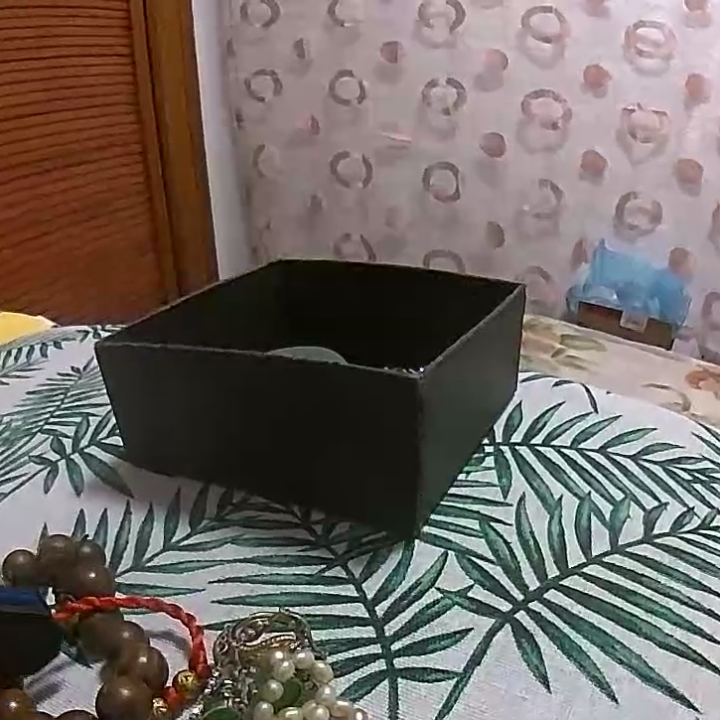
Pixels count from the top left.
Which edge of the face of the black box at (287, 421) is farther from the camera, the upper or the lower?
the lower edge
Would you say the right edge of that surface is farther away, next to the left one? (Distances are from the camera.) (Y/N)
N
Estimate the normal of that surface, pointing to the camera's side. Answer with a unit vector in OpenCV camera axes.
[-0.44, 0.36, -0.82]
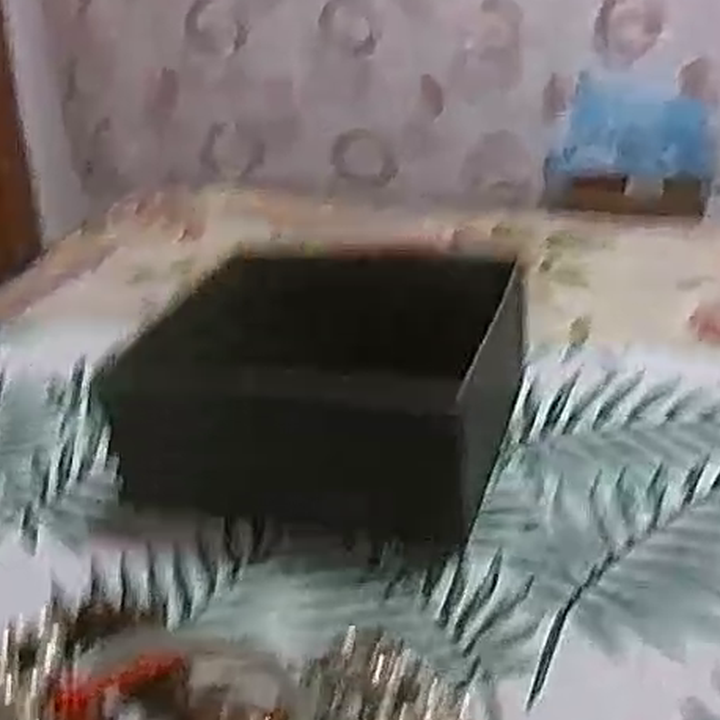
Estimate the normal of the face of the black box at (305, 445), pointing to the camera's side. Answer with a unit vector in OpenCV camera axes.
[-0.30, 0.44, -0.85]
